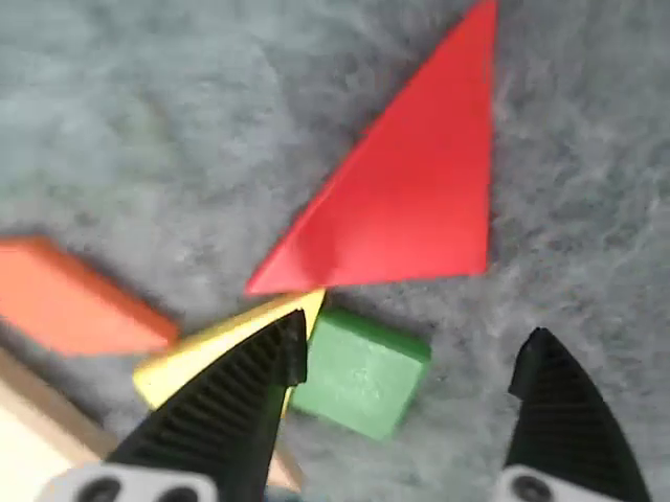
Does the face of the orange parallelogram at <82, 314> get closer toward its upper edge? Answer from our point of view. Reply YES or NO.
YES
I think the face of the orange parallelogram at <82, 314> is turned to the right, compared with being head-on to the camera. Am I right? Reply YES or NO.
NO
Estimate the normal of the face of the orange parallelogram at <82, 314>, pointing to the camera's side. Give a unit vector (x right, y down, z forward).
x=-0.10, y=0.52, z=-0.85
